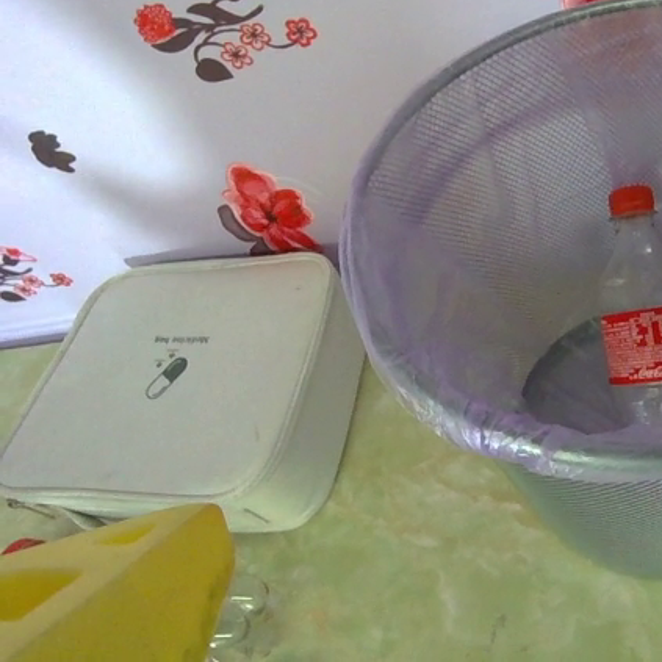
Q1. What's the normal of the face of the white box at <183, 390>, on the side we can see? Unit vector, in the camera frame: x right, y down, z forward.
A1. (-0.41, -0.54, -0.74)

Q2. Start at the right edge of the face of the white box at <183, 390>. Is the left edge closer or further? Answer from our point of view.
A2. Further.

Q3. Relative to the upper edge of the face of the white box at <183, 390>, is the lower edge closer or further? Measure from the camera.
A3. Closer.

